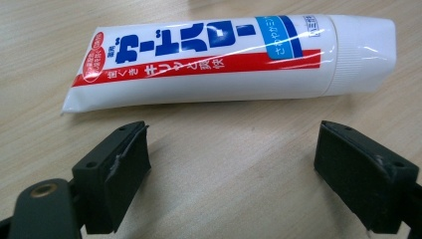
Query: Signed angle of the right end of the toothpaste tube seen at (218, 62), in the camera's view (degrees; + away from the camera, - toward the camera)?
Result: -6
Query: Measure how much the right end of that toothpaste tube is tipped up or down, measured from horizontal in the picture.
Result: 4° up.
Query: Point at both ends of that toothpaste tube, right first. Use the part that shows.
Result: (396, 51) and (53, 74)
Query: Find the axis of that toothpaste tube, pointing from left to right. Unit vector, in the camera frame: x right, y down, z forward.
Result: (0.99, -0.04, -0.11)
